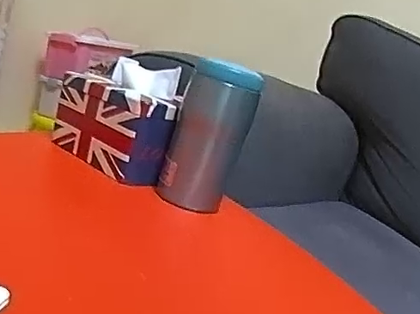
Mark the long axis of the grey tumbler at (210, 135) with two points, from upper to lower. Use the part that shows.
(238, 65) and (181, 206)
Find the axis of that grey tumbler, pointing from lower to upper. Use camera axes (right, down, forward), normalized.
x=0.36, y=-0.91, z=-0.20
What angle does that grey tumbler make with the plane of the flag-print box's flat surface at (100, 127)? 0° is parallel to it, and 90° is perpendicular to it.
3 degrees
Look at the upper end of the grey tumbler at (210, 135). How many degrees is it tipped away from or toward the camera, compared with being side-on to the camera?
10 degrees toward
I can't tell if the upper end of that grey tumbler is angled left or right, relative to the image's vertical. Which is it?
right
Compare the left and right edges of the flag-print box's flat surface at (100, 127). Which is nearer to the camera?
right
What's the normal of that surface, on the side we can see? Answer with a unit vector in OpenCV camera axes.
x=-0.71, y=-0.07, z=-0.70
